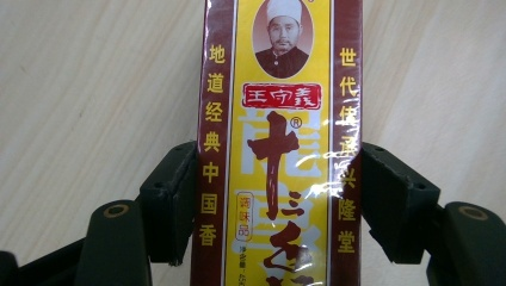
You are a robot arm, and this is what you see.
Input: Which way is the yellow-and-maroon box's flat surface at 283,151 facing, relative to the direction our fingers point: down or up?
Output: Up
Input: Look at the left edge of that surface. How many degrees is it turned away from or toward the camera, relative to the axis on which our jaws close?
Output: Away by 2°
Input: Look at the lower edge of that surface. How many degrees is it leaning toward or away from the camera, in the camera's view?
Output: Toward by 2°
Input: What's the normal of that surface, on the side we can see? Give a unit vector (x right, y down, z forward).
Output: x=-0.03, y=-0.07, z=-1.00
